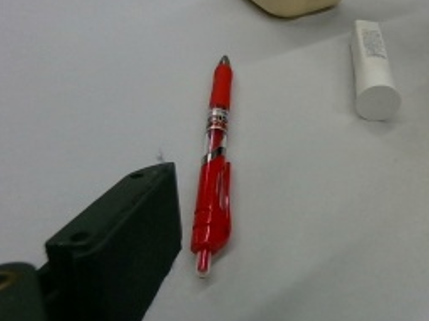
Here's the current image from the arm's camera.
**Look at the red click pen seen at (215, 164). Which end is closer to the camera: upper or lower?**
the lower end

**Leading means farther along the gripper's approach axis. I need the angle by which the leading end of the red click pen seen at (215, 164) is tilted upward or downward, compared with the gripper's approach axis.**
upward by 32 degrees

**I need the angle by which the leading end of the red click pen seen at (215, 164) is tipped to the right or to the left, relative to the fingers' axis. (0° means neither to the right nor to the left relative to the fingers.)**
to the left by 6 degrees

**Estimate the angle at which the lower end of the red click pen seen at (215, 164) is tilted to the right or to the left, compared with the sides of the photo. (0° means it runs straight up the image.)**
to the left by 4 degrees

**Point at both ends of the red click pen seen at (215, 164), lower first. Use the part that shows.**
(207, 274) and (223, 56)

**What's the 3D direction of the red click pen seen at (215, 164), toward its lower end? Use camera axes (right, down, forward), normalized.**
(-0.06, 0.76, -0.64)

